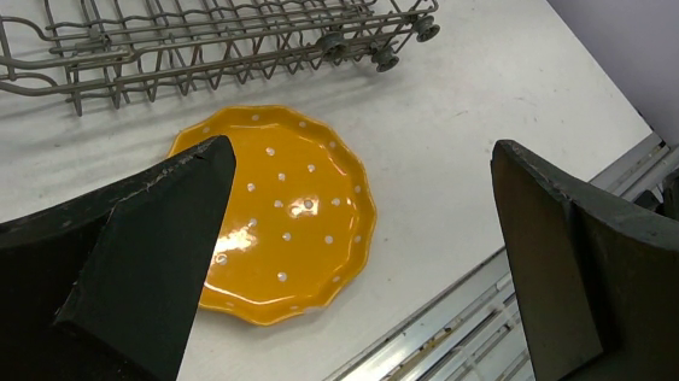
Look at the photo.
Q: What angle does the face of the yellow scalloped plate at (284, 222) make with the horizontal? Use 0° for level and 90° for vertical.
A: 1 deg
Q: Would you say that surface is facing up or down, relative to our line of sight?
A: up
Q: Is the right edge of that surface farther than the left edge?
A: yes
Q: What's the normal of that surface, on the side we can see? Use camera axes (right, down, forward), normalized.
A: [0.34, -0.35, -0.87]
